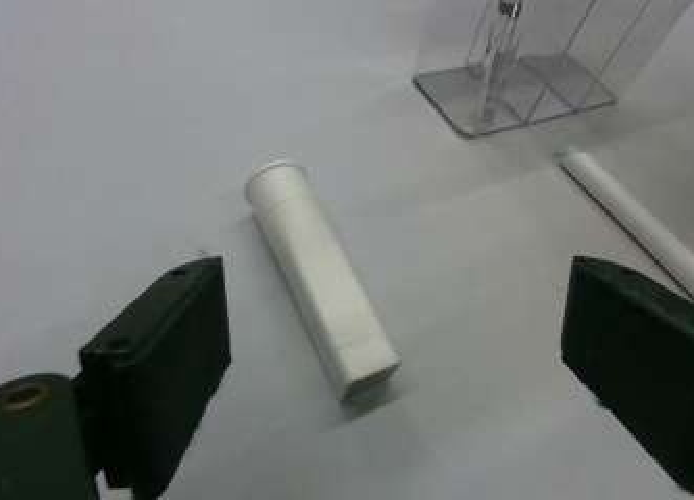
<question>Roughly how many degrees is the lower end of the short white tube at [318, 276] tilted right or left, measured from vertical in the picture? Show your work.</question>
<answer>Ends: lower [372, 385]; upper [264, 167]
Result: right by 26 deg</answer>
